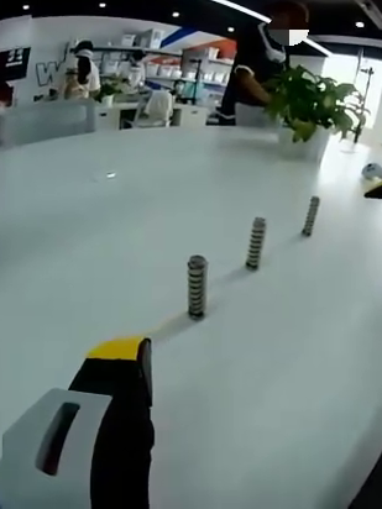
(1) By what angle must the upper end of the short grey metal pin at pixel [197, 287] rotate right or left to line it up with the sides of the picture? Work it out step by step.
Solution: Ends: upper [197, 256]; lower [197, 319]
Result: 0°
